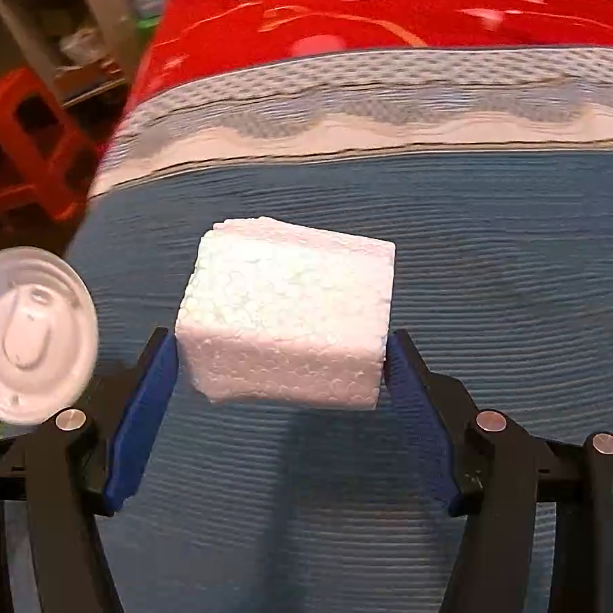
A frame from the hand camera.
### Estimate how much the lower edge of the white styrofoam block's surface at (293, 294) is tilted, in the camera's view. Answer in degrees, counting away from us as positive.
-29

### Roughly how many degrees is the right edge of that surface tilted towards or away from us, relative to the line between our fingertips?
0°.

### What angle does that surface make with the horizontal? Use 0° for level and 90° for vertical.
14°.

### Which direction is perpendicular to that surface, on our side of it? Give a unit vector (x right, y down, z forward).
(0.05, -0.46, -0.89)

